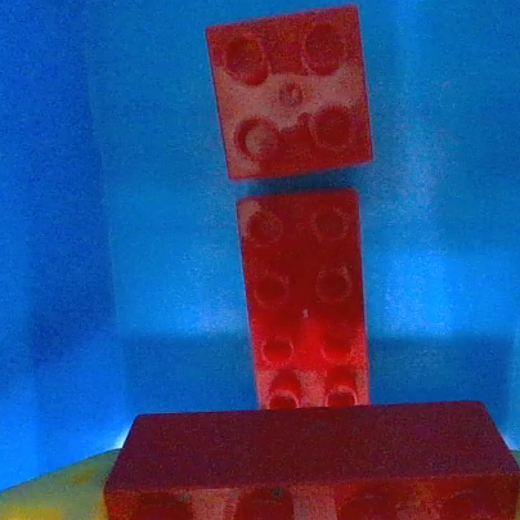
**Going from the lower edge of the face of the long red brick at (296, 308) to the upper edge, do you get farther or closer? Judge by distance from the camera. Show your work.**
Normal (right, down, forward): [-0.12, 0.19, -0.97]
Result: closer

